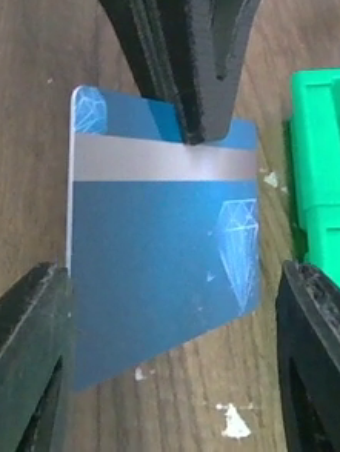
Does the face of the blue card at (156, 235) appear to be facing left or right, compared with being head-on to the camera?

right

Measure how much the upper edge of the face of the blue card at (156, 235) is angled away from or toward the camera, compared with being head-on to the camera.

7 degrees toward

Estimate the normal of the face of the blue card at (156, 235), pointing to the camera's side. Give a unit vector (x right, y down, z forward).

(0.85, 0.06, -0.52)

